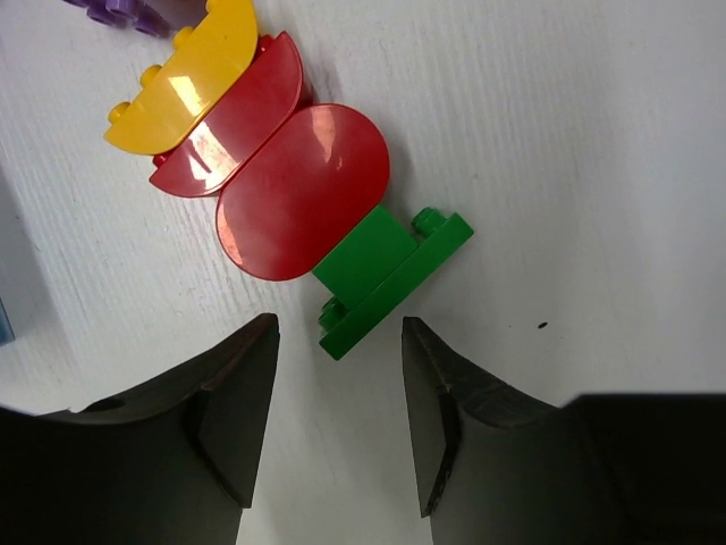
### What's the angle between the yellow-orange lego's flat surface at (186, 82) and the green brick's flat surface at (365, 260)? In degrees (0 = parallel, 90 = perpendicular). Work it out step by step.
Normal (right, down, forward): [0.01, 0.17, -0.99]
Other normal: [0.03, 0.19, -0.98]
Result: 1°

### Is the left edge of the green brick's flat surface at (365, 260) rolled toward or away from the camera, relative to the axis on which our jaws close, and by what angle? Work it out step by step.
Normal (right, down, forward): [0.03, 0.19, -0.98]
Line between the fingertips: [1.00, 0.00, 0.01]
Result: 1° toward

